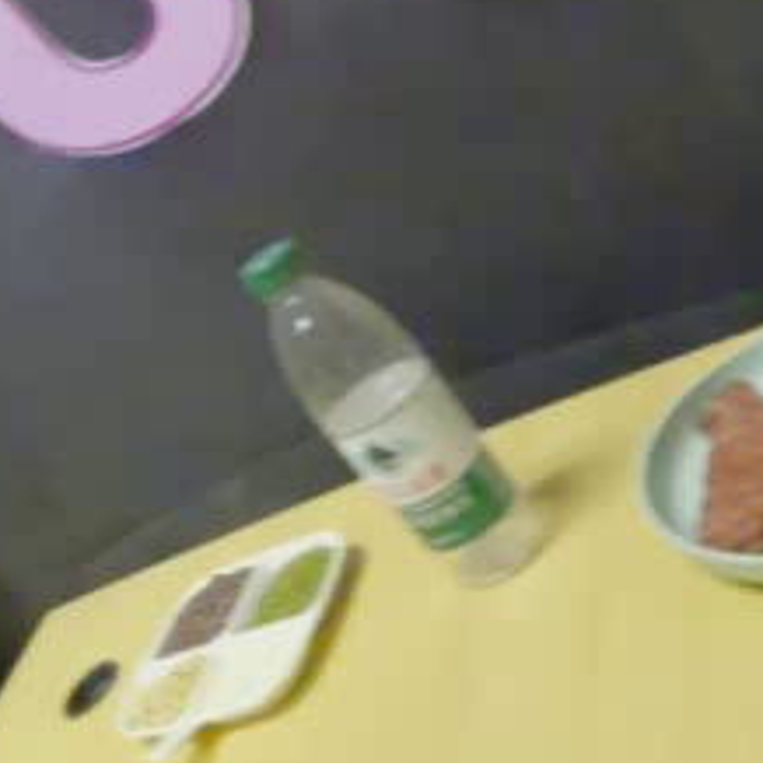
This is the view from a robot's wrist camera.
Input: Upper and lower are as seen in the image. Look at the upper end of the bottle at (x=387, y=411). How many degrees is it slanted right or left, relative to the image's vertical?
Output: 38° left.
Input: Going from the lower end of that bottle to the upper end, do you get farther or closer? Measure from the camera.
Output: Closer.
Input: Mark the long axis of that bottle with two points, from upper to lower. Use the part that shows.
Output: (x=261, y=250) and (x=514, y=573)
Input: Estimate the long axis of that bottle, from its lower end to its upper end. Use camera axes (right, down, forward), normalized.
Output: (-0.55, -0.81, -0.22)
